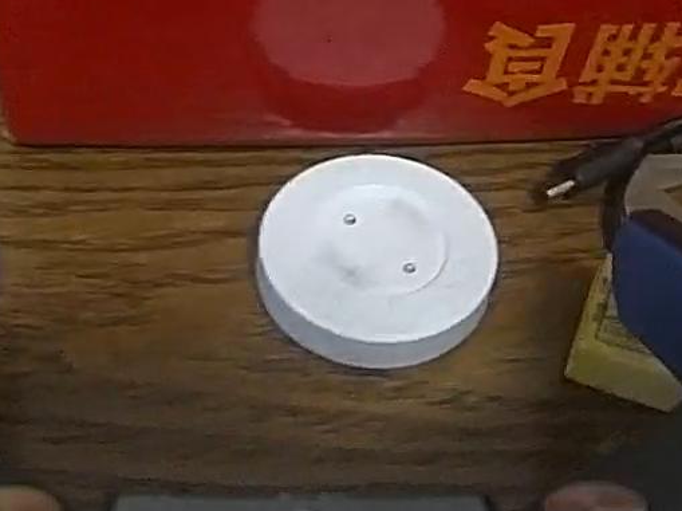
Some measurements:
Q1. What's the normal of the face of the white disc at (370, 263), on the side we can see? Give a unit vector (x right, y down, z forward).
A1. [0.09, -0.59, -0.80]

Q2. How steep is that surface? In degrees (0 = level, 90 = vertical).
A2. 1 degree

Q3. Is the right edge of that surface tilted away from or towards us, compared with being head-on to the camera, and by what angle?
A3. Away from us by 8 degrees

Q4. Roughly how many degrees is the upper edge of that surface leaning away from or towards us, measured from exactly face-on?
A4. Away from us by 36 degrees

